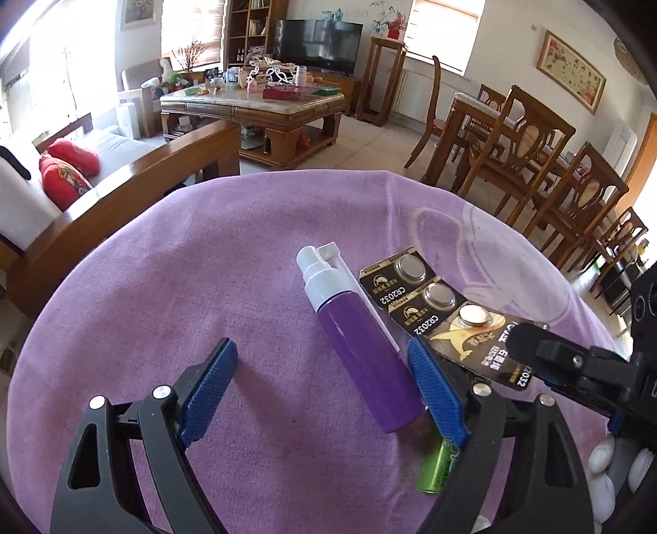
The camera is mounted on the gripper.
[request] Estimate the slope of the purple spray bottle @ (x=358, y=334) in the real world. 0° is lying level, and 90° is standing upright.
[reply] 4 degrees.
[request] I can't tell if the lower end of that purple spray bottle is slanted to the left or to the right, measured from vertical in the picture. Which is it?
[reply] To the right.
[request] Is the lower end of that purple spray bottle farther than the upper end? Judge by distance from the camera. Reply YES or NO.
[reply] NO
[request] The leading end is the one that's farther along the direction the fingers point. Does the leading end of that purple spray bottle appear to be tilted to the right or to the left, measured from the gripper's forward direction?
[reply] To the left.
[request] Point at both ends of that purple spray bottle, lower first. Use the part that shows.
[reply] (x=409, y=423) and (x=307, y=245)
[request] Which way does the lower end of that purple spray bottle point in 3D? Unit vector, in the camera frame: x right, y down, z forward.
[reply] [0.43, 0.72, -0.55]
